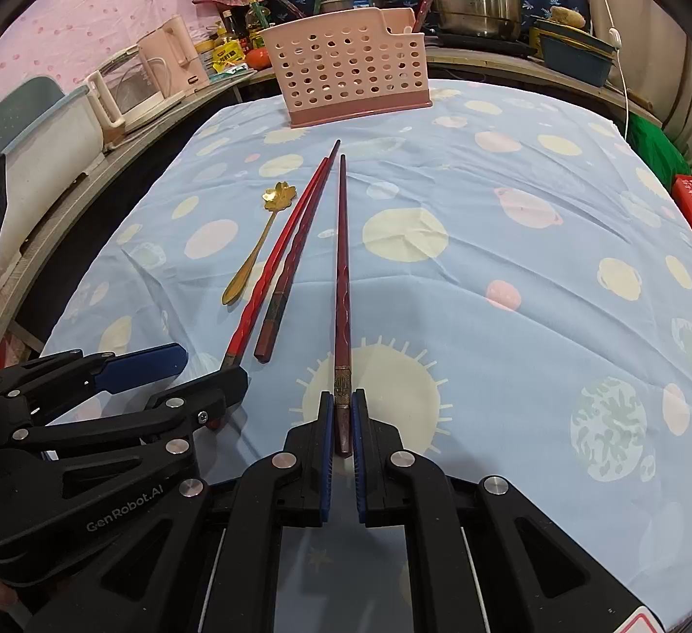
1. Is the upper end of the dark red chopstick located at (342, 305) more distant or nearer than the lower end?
more distant
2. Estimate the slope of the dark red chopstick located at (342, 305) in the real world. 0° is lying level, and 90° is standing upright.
1°
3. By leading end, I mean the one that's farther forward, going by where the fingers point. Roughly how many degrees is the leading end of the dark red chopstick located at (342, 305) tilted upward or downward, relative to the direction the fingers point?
43° upward
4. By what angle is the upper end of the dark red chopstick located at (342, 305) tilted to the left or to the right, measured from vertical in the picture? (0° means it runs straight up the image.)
0°
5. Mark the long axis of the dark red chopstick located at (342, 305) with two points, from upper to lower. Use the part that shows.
(343, 154) and (342, 457)
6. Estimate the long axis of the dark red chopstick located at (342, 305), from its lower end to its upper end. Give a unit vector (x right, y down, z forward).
(0.00, -0.83, 0.56)
